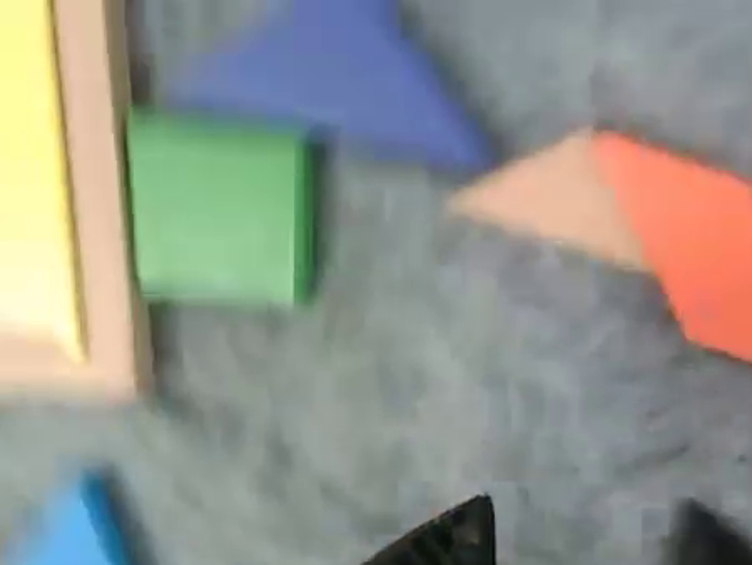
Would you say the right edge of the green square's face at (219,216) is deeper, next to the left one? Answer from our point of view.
No.
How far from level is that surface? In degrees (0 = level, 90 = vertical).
2°.
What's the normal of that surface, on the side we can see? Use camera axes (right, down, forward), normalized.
x=-0.18, y=0.13, z=-0.98
